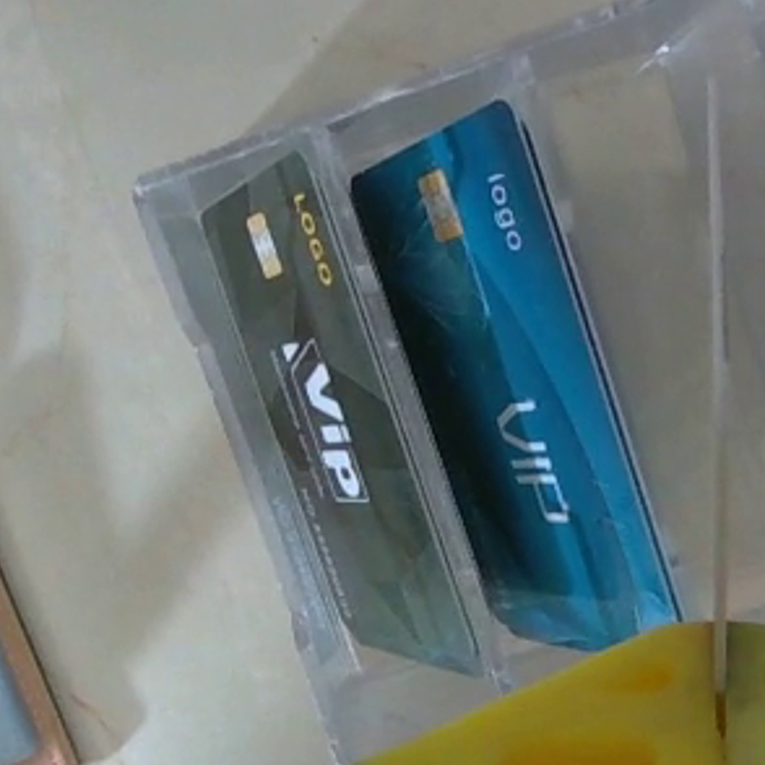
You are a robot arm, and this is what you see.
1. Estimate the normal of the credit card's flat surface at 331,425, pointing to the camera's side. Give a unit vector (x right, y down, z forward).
(-0.84, 0.31, -0.44)
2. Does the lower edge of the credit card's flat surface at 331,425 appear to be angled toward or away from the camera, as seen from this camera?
Away from the camera
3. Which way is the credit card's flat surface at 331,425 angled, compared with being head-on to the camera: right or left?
Left
